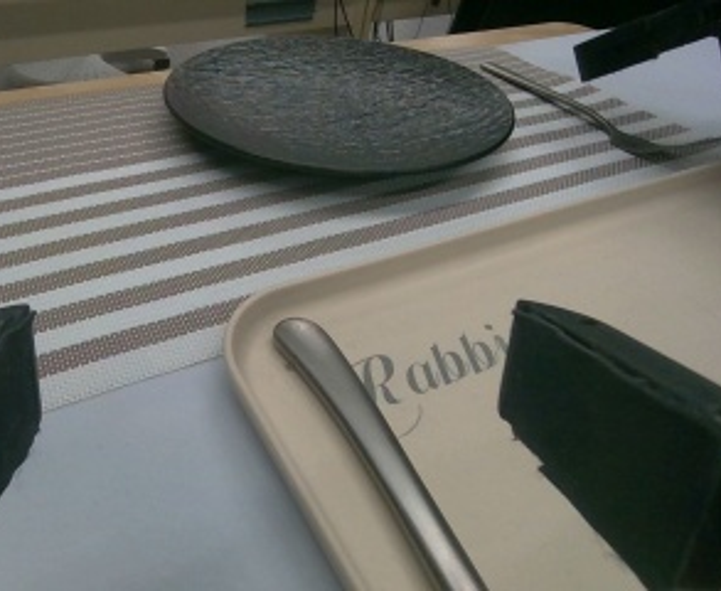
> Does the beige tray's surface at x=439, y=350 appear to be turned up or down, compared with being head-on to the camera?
Up.
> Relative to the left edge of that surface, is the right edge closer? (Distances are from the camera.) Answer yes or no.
No.
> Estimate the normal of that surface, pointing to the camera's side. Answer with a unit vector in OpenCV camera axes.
x=0.20, y=-0.74, z=-0.64
